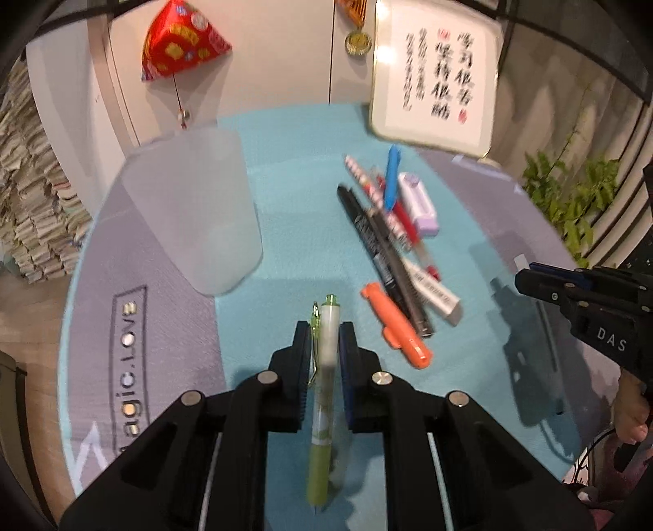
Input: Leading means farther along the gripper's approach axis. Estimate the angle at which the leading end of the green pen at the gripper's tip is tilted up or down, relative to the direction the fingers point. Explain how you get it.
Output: Ends: upper <332, 294>; lower <316, 509>
Axis, lower to upper (right, down, forward): [0.07, -0.90, 0.43]
Fingers: [0.00, -0.26, 0.97]
Result: up by 49 deg
